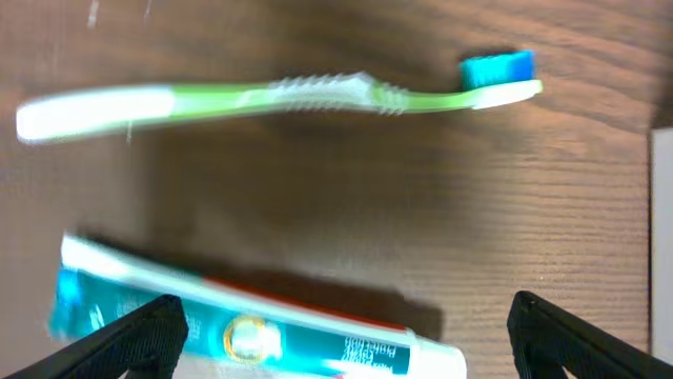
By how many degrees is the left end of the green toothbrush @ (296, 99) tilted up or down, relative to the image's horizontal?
2° down
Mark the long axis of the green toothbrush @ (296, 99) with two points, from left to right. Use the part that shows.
(9, 111) and (541, 90)
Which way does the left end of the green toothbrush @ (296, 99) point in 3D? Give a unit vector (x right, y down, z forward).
x=-0.99, y=0.07, z=-0.10
